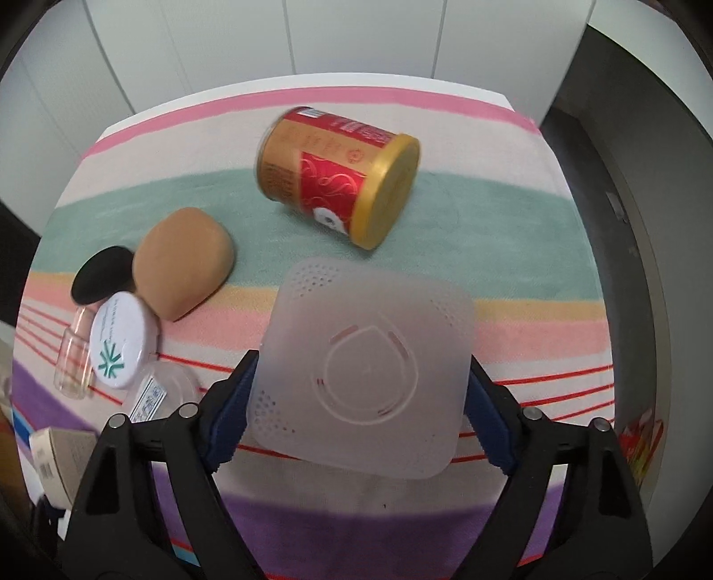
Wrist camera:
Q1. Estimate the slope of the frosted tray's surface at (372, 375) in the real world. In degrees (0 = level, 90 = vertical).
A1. 4°

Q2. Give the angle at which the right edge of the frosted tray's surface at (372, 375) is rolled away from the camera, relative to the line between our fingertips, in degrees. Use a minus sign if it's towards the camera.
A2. -2

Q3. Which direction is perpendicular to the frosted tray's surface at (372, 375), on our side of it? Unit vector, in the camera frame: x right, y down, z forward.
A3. [-0.03, -0.40, -0.91]

